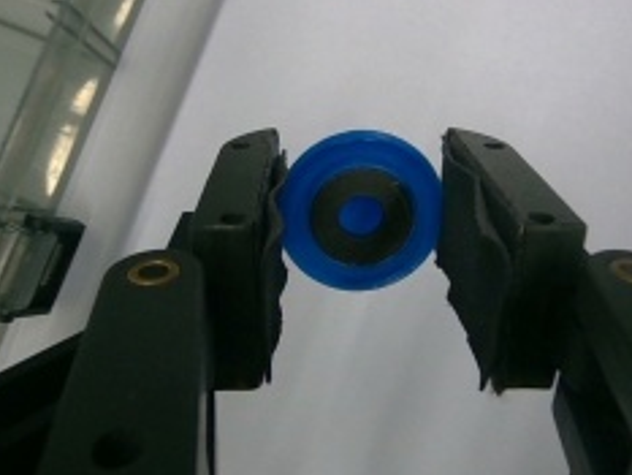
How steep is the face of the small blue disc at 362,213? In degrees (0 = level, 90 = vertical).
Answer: 14 degrees
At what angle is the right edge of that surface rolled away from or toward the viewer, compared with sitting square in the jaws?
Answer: 3 degrees away from the viewer
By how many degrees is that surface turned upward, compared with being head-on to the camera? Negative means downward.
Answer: -11
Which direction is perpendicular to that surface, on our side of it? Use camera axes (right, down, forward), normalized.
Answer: x=0.03, y=0.23, z=-0.97
